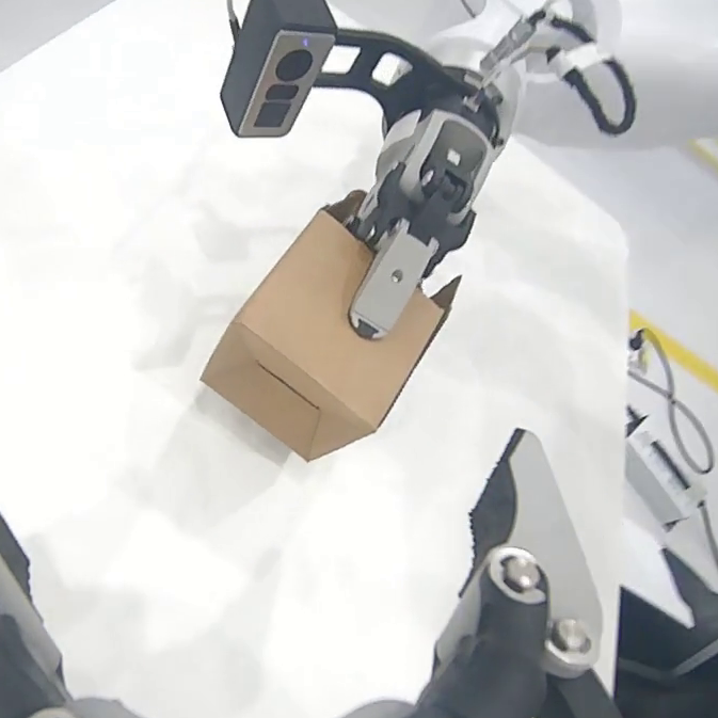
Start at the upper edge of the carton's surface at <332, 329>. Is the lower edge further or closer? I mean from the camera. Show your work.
Normal (right, down, forward): x=0.46, y=-0.33, z=-0.82
Result: Closer.

